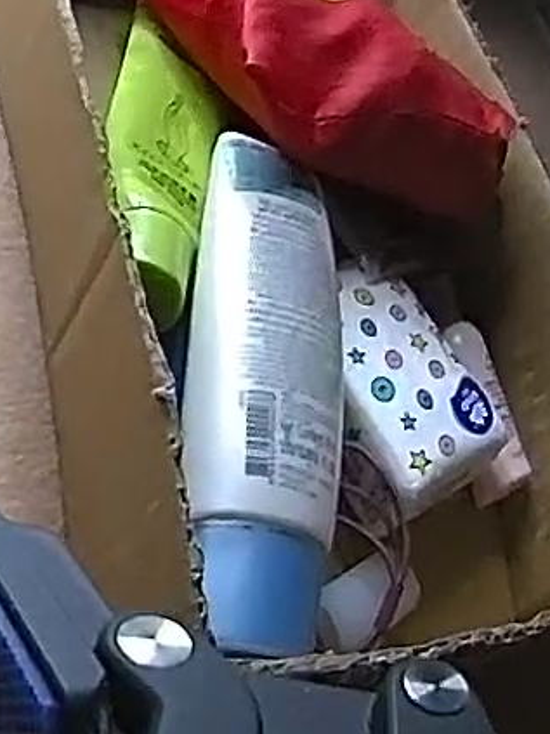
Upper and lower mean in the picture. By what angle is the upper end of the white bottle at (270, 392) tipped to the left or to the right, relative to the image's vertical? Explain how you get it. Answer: Ends: upper (249, 127); lower (260, 659)
Result: left by 1°
